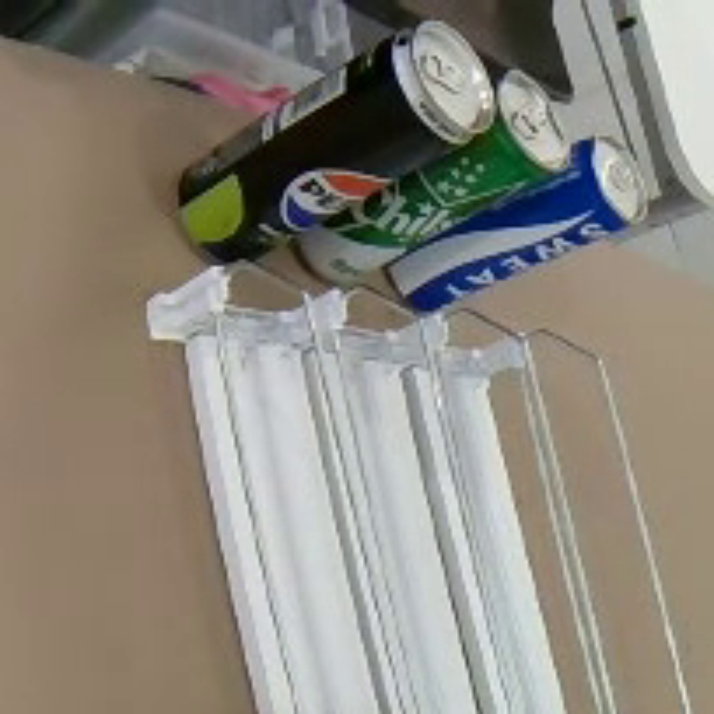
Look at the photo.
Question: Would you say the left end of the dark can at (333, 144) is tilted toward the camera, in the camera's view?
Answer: Nope

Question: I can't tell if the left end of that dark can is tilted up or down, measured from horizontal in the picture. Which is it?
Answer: Down

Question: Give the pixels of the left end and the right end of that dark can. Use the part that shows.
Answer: (189, 235) and (481, 61)

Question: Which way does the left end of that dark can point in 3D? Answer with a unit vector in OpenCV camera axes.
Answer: (-0.74, 0.37, 0.56)

